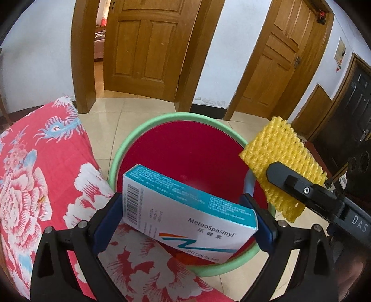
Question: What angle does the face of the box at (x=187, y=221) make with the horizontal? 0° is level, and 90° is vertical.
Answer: 62 degrees

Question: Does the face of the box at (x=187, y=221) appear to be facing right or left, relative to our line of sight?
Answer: Left

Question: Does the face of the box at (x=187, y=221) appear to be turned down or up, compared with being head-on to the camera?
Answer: Down

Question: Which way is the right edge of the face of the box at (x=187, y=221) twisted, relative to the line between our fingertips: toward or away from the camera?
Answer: Toward

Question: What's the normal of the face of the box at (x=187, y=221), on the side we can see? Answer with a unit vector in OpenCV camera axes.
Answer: (-0.26, 0.23, -0.94)

